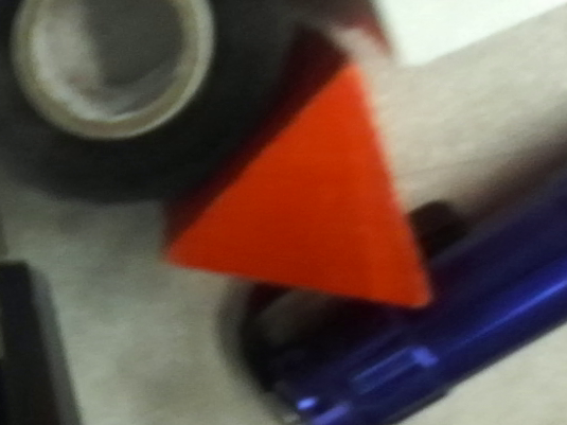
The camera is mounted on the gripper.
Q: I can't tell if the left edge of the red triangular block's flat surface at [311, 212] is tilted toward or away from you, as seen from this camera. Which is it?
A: toward
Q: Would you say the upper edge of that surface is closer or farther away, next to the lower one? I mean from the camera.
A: closer
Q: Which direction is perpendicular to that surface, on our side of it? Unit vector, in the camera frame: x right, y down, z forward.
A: [0.12, 0.32, -0.94]
